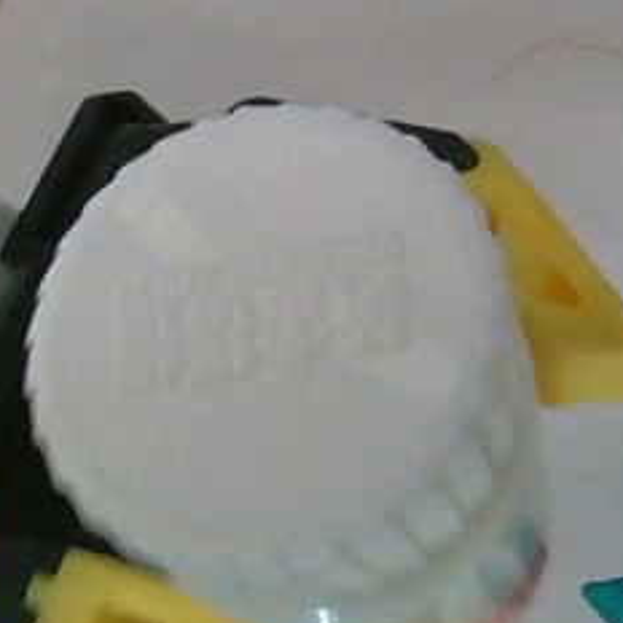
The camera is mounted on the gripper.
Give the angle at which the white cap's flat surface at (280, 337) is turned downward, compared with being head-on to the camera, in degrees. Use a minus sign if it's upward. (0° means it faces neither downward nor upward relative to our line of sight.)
-18
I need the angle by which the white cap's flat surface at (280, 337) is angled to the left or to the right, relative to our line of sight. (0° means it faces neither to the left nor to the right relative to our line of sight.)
11° to the left
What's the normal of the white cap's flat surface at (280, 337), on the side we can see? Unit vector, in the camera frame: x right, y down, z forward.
x=-0.15, y=-0.32, z=-0.94
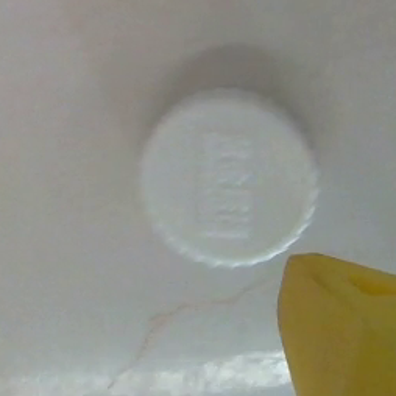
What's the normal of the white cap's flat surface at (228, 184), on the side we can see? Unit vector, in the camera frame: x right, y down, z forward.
x=-0.12, y=0.27, z=-0.96
